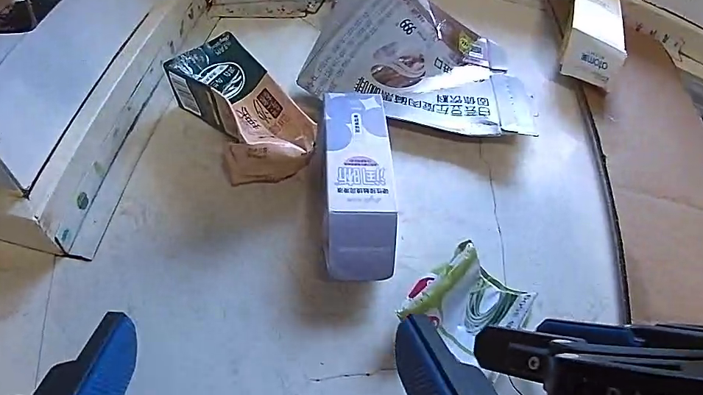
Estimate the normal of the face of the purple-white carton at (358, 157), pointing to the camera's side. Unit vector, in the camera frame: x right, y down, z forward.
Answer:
[0.11, -0.56, -0.82]
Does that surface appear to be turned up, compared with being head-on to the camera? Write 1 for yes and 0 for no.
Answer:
1
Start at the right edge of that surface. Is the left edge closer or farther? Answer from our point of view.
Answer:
Closer.
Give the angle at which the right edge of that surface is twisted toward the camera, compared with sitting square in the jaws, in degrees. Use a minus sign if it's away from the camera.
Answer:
4
